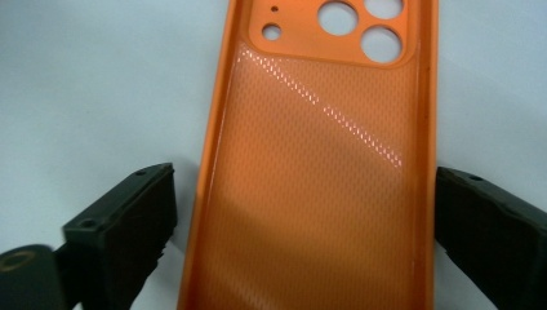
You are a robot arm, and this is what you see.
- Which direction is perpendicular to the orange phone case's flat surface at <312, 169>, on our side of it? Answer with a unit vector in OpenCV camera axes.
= (-0.02, -0.23, -0.97)
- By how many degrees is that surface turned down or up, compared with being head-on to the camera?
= 10 degrees up
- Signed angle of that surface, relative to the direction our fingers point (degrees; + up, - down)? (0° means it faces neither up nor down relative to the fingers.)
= 31
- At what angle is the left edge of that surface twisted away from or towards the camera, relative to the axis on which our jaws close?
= 2 degrees away from the camera
